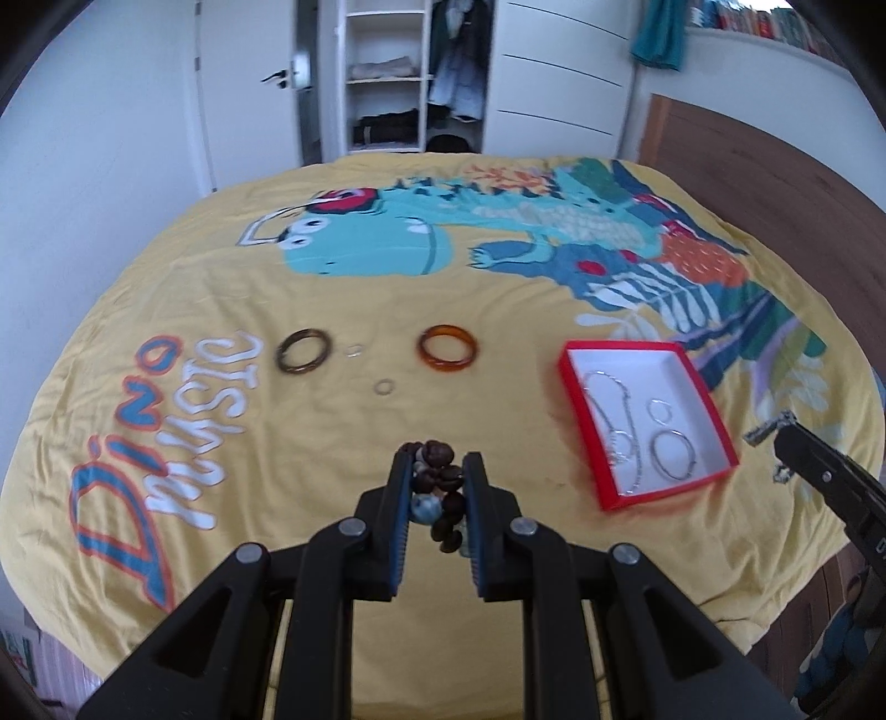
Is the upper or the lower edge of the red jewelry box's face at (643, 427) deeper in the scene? the upper edge
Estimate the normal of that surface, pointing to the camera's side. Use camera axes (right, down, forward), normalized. [0.04, -0.67, -0.74]
